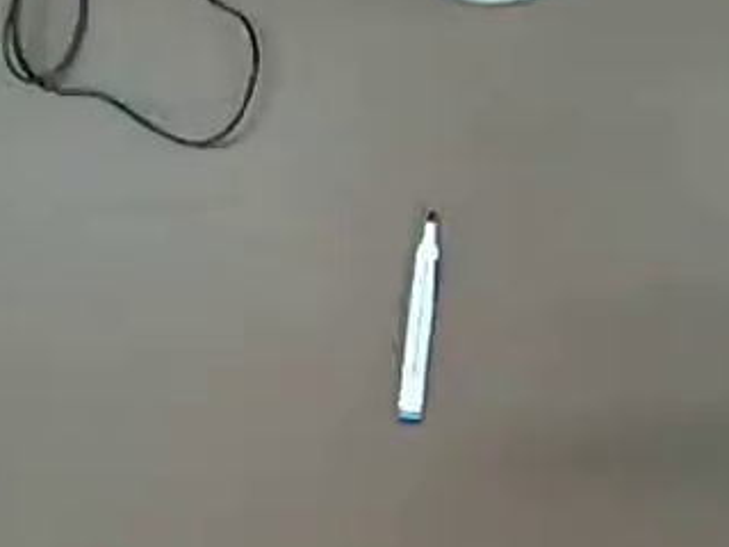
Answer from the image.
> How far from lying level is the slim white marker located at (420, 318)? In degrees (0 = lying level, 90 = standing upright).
0 deg.
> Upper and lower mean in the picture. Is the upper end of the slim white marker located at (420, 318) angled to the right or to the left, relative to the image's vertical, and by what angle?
6 deg to the right.
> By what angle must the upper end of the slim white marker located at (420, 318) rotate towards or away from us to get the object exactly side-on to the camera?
Turn it 5 deg away from us.
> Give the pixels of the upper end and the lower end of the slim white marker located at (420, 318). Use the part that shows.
(432, 212) and (408, 423)
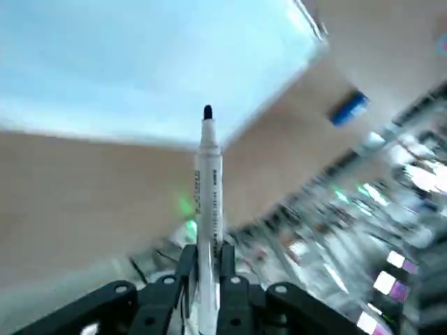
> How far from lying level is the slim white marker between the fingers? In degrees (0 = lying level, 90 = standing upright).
52 deg.
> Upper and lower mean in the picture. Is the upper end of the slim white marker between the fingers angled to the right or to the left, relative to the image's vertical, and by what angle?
0 deg.
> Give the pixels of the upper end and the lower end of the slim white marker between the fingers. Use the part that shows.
(208, 105) and (209, 334)
